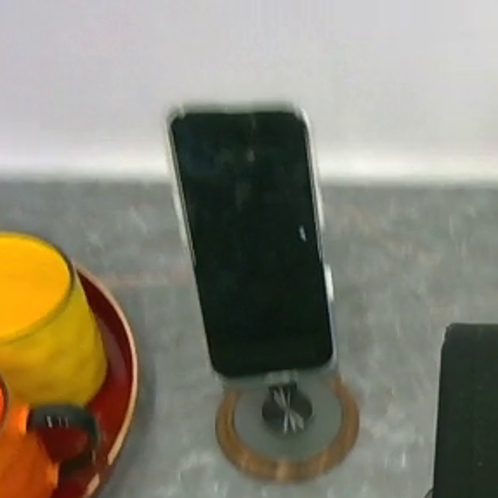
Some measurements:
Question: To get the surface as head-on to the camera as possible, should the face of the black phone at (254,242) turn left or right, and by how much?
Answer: 0°

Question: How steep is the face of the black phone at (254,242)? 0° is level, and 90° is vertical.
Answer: 53°

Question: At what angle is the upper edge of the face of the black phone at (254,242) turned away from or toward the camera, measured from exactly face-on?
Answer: 5° toward the camera

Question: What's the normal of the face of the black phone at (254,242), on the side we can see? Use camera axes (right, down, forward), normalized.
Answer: (-0.01, 0.11, -0.99)

